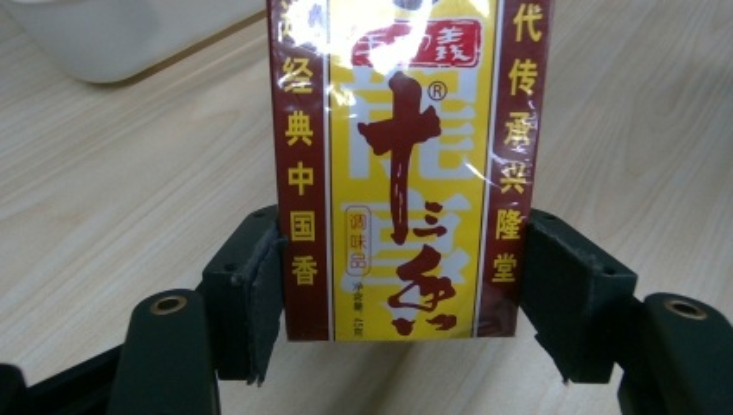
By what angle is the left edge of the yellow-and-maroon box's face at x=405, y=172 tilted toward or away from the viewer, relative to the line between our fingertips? toward the viewer by 2 degrees
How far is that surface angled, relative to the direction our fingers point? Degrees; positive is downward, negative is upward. -6
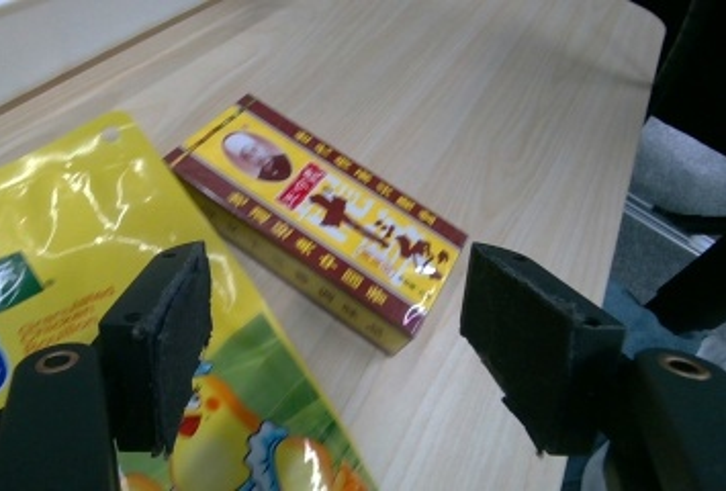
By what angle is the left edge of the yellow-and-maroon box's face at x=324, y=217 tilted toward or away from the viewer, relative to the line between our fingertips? toward the viewer by 11 degrees
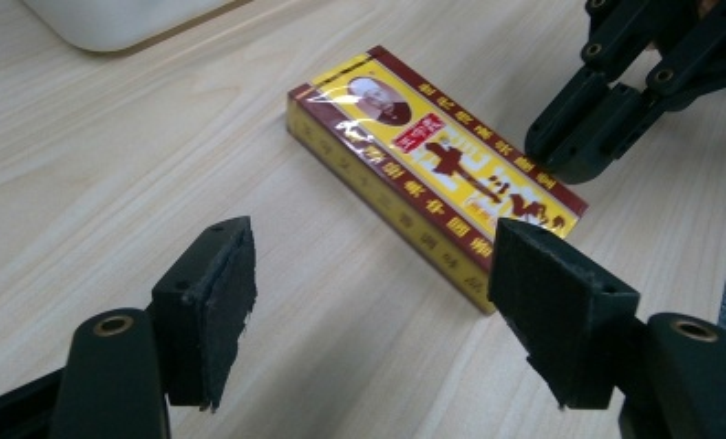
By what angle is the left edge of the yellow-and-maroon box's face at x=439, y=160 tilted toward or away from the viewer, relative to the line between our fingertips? toward the viewer by 4 degrees
